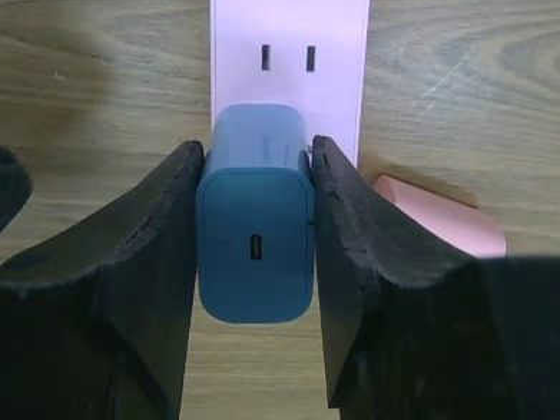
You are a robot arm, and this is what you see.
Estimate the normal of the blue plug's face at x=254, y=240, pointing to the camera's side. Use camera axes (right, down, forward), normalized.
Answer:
[0.01, 0.48, -0.88]
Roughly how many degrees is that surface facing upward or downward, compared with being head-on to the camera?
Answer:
Down by 31 degrees.
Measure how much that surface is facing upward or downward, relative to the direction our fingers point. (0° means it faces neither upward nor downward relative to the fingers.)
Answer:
Up by 35 degrees.
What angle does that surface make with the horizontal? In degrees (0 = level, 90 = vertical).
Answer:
3 degrees.
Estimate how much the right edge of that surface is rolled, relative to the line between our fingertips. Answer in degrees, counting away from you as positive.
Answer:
1
